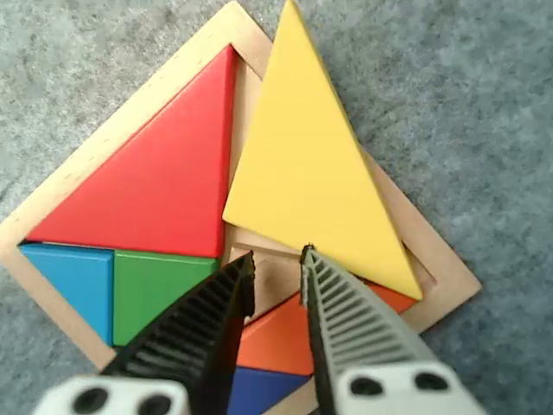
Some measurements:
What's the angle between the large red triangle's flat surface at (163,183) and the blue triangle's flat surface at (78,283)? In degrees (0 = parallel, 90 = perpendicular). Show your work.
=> Normal (right, down, forward): x=-0.11, y=0.12, z=-0.99
Other normal: x=-0.13, y=0.17, z=-0.98
Result: 3 degrees.
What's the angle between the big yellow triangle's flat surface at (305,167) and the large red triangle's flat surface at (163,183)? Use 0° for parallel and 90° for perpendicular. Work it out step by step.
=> Normal (right, down, forward): x=-0.18, y=0.18, z=-0.97
Other normal: x=-0.11, y=0.12, z=-0.99
Result: 5 degrees.
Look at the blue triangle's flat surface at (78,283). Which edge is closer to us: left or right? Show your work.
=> Normal (right, down, forward): x=-0.13, y=0.17, z=-0.98
Result: Right.
